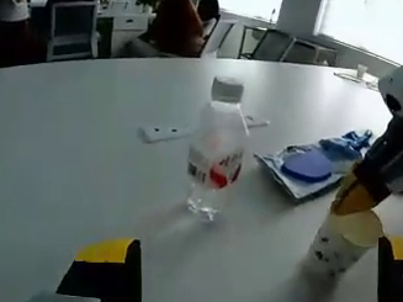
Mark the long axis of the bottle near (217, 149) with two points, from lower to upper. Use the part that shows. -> (204, 220) and (231, 78)
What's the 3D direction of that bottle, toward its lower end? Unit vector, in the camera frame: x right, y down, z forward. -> x=-0.15, y=0.90, z=0.41
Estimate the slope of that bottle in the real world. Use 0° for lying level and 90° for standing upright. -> 82°.
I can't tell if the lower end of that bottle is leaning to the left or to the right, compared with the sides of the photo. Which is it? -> Left.
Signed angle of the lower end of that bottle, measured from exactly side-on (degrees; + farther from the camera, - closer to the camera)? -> 25
